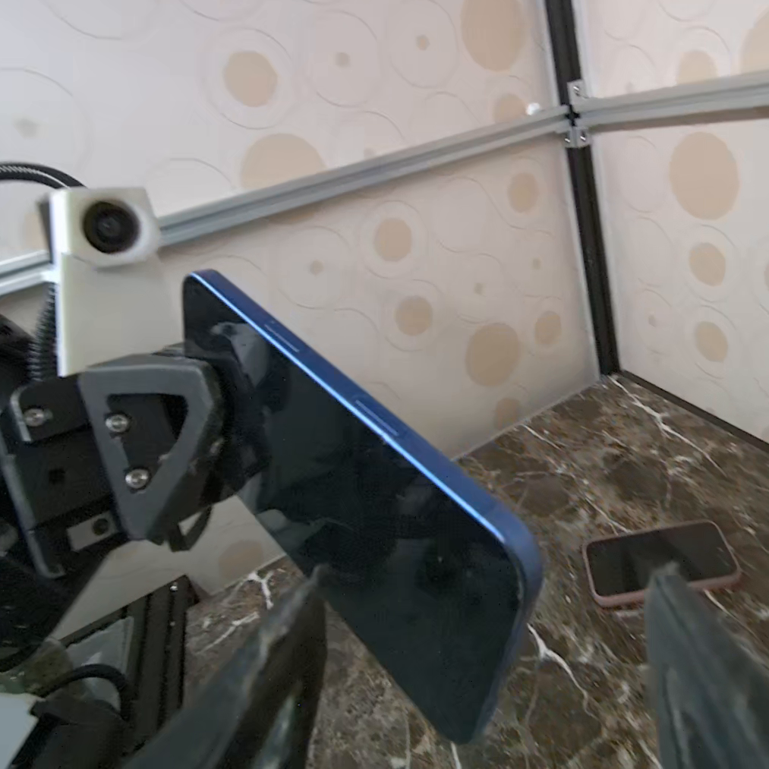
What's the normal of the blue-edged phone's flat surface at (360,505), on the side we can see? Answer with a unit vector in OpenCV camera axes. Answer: [-0.73, 0.31, -0.60]
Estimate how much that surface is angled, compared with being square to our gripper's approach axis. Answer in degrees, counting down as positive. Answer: -11
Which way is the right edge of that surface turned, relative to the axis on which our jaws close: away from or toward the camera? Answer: toward the camera
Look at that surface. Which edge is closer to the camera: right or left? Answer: the right edge
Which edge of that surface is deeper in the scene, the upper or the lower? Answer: the lower edge
